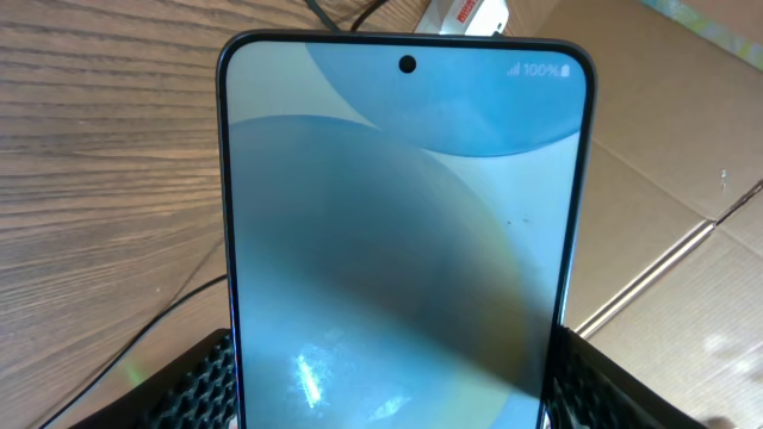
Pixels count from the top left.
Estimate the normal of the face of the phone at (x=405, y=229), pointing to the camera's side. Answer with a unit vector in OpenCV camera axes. [-0.01, 0.26, -0.97]
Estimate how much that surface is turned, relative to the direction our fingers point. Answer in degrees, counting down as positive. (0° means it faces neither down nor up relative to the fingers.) -11
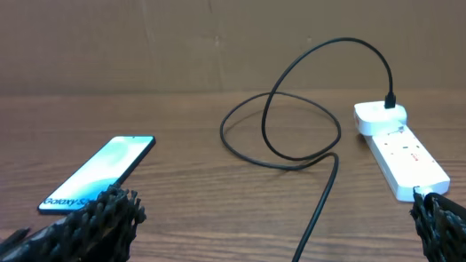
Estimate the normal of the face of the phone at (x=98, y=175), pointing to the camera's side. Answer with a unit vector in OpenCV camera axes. [-0.15, -0.85, -0.51]
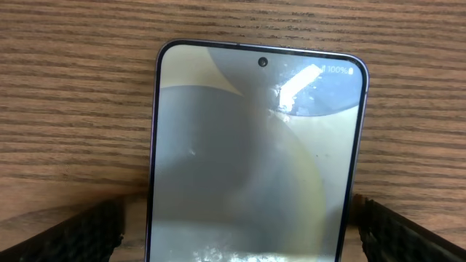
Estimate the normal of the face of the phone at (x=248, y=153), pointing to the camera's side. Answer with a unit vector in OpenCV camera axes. [-0.02, 0.12, -0.99]
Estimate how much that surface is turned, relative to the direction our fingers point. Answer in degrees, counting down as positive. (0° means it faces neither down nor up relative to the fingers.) -19
